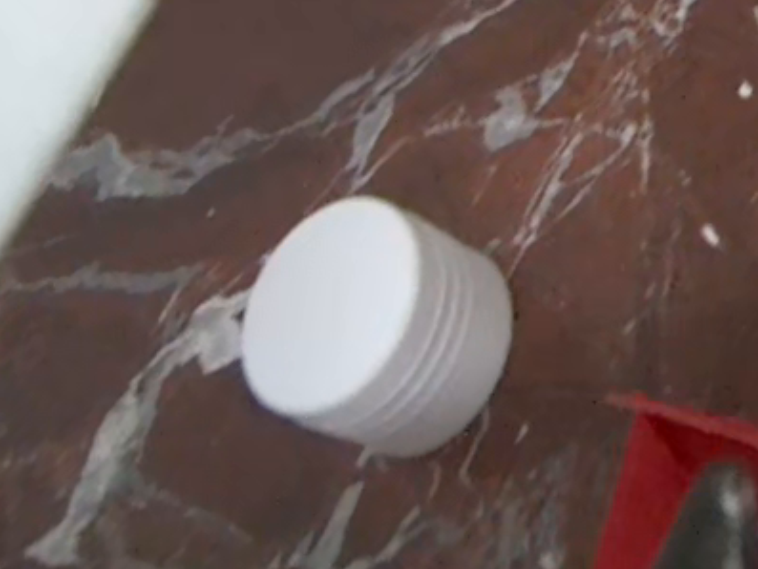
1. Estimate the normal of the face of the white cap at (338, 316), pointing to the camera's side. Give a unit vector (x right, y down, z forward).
[-0.57, -0.29, -0.77]
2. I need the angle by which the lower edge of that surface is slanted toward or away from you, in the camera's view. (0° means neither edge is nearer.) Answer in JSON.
{"direction": "toward", "degrees": 20}
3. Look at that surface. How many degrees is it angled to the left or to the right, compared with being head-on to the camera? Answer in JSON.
{"direction": "left", "degrees": 38}
